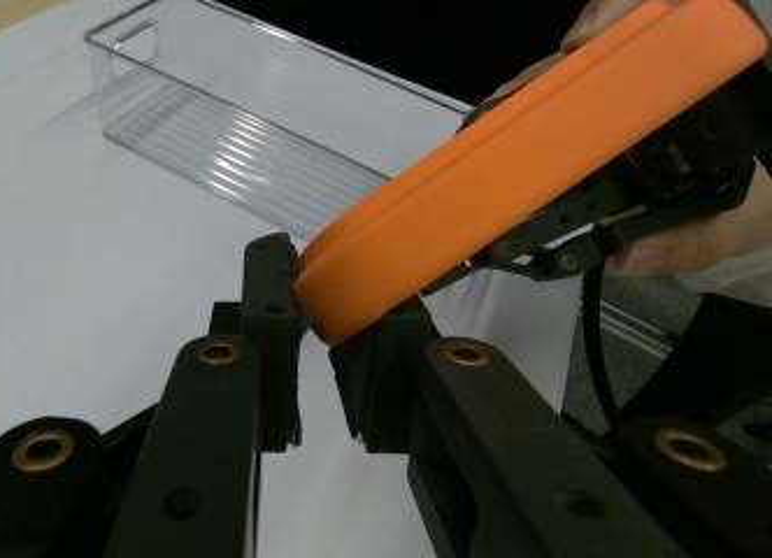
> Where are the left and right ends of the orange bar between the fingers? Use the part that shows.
<300, 308> and <746, 12>
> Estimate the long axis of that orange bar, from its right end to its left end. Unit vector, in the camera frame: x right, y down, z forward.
x=-0.83, y=0.55, z=0.02
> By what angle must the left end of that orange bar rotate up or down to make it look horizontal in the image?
Turn it 34° up
